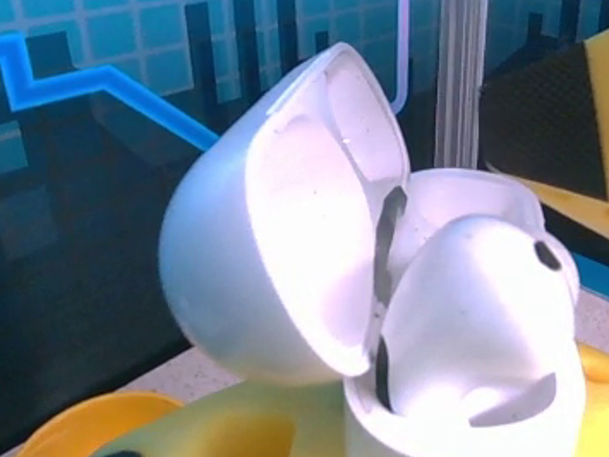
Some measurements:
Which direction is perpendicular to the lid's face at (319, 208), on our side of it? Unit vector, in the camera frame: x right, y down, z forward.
(0.85, -0.37, -0.38)
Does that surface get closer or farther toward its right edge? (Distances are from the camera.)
farther
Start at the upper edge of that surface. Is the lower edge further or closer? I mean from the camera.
closer
